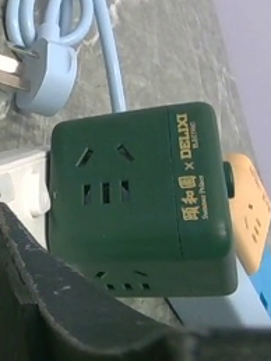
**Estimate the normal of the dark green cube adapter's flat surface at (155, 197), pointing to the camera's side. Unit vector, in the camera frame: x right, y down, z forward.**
[-0.11, -0.31, -0.94]

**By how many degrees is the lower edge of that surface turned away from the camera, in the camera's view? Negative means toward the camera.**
-16

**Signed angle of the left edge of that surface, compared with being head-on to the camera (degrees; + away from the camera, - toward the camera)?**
5

